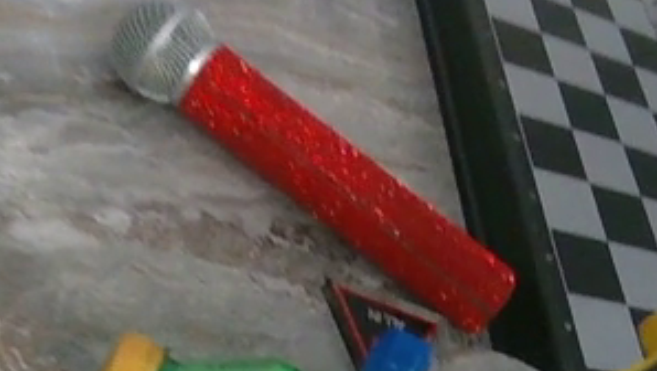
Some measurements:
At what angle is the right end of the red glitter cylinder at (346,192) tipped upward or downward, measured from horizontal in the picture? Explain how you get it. Ends: right (499,309); left (195,77)
Result: 37° down.
